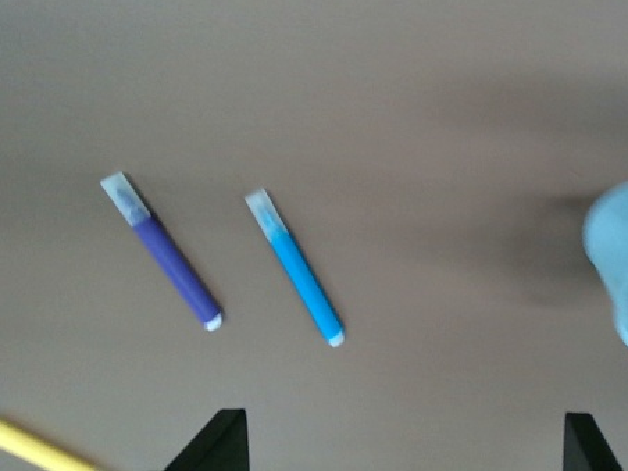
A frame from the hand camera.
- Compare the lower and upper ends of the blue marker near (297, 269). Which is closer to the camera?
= The upper end.
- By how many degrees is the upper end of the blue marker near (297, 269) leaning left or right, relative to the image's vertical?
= Left by 30°.
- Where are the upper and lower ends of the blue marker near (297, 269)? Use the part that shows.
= (253, 192) and (341, 344)
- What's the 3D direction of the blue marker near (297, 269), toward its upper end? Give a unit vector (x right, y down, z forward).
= [-0.45, -0.84, -0.31]
